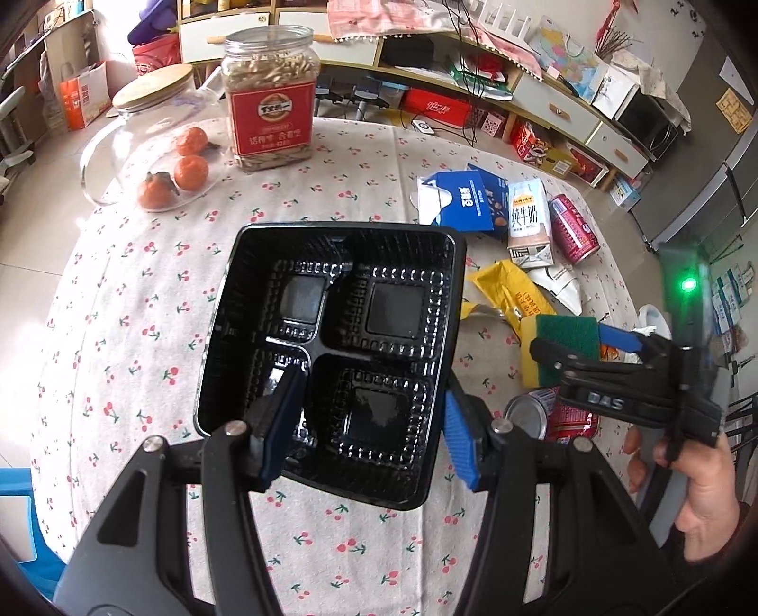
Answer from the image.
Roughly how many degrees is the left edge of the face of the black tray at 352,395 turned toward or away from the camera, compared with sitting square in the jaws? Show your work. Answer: Normal (right, down, forward): [-0.22, -0.30, -0.93]
Line between the fingertips: [1.00, 0.01, 0.05]
Result: 16° away
